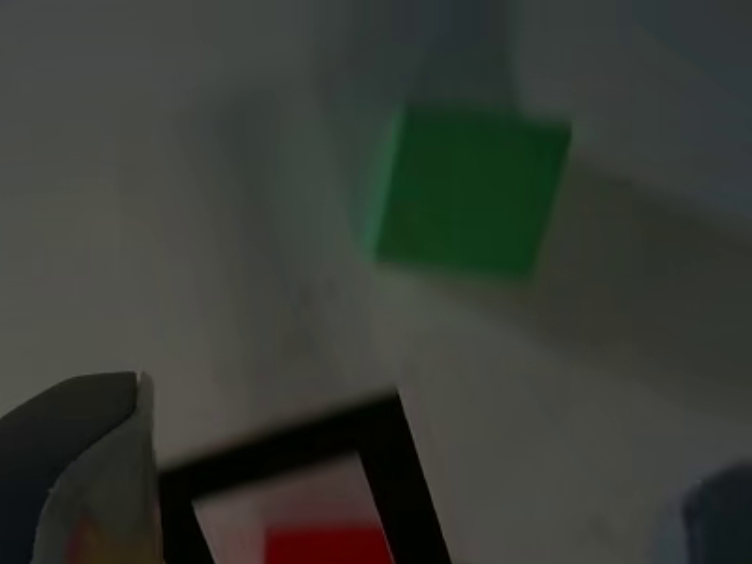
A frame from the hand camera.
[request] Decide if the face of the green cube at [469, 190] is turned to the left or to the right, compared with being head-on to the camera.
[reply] Right.
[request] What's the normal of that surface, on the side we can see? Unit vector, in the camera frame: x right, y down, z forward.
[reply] x=0.10, y=0.11, z=-0.99
